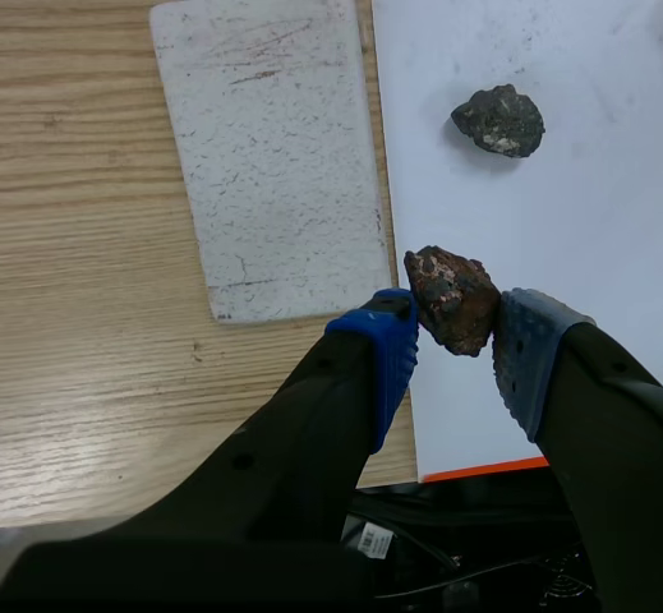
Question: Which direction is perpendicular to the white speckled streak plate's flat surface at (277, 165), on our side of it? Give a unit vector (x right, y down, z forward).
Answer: x=-0.08, y=0.22, z=-0.97

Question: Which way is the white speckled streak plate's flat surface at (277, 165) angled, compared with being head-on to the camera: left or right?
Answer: left

